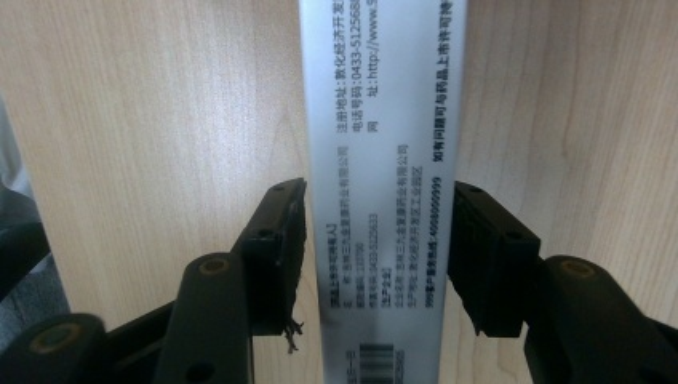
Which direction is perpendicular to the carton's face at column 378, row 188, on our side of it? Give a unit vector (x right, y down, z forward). x=-0.01, y=0.32, z=-0.95
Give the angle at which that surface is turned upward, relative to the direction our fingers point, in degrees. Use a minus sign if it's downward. -1
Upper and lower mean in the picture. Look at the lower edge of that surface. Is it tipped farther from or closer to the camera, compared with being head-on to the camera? Farther from the camera.
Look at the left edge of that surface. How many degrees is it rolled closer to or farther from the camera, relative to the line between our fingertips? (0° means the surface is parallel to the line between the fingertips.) Farther from the camera by 1°.
